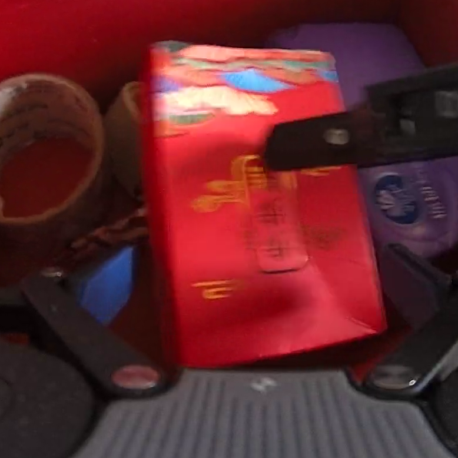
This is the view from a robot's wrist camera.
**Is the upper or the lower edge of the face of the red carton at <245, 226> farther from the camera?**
Upper

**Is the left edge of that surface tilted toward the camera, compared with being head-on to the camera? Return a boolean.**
True

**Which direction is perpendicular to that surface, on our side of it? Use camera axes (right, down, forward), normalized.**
[0.15, -0.20, -0.97]

